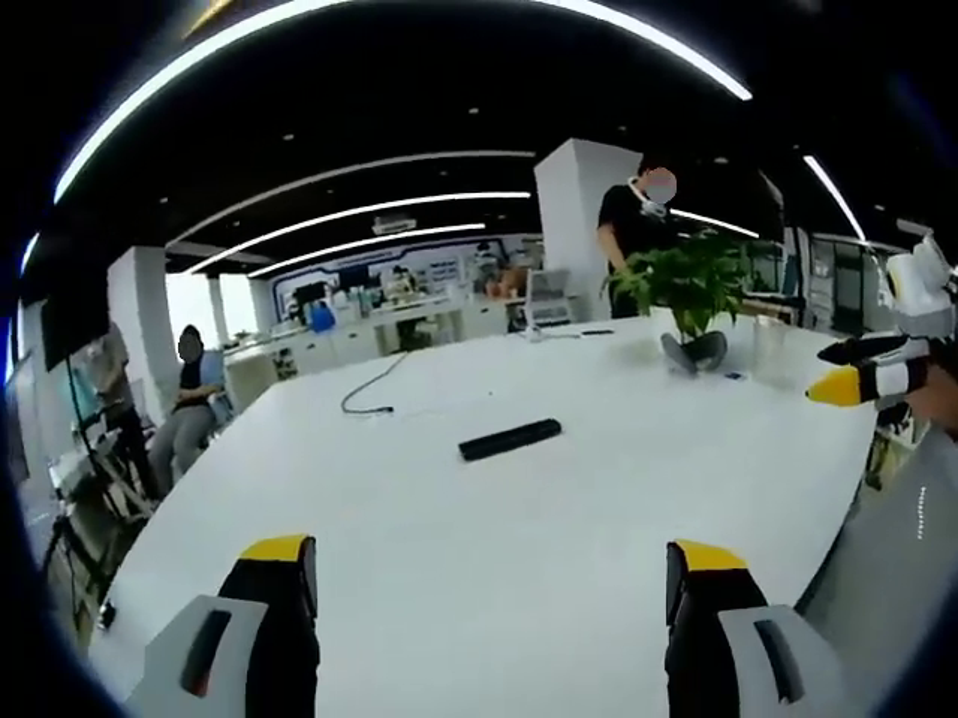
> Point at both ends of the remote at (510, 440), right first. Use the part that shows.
(560, 425) and (459, 453)
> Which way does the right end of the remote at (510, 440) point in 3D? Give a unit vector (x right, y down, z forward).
[0.95, -0.19, 0.22]
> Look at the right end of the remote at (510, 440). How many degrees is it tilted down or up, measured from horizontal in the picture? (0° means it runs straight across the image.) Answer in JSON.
{"direction": "up", "degrees": 16}
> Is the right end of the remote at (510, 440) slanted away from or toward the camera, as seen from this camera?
away
